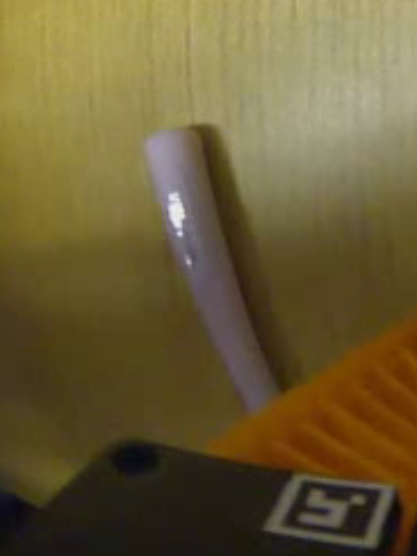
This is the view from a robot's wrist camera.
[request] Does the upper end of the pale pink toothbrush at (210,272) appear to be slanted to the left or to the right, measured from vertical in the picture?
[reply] Left
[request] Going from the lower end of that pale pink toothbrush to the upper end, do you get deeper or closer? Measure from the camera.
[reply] Closer
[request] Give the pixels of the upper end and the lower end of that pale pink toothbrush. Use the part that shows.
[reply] (168,129) and (268,409)
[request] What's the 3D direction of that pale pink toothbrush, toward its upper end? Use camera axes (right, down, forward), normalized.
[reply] [-0.26, -0.94, -0.21]
